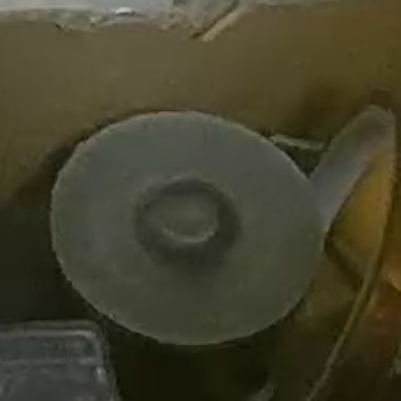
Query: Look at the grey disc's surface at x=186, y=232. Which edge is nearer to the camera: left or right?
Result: the left edge
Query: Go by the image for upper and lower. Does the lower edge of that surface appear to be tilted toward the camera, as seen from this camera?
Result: yes
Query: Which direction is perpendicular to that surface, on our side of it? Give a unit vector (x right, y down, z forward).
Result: (0.18, -0.54, -0.82)
